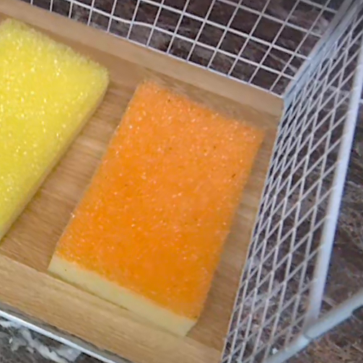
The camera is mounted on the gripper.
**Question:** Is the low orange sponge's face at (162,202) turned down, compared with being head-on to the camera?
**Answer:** no

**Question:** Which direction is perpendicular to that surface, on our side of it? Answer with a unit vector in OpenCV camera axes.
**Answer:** x=0.33, y=-0.62, z=-0.71

